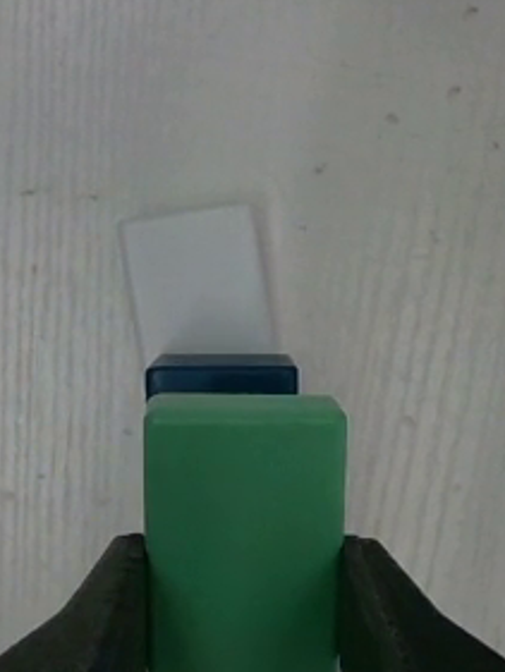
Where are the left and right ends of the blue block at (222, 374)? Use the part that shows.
(147, 374) and (298, 373)
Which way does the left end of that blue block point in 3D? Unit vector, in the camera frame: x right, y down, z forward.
[-1.00, 0.00, 0.08]
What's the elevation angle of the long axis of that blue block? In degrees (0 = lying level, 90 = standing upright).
5 deg
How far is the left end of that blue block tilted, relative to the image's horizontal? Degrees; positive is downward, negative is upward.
0
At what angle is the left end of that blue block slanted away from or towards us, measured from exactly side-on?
7 deg away
